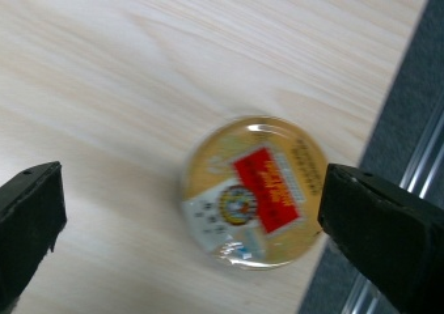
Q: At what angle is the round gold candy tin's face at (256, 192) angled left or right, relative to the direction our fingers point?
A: Right by 4 degrees
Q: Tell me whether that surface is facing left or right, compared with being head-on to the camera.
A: Right
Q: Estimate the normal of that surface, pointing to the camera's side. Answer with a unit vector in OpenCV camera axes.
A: (0.26, 0.00, -0.97)
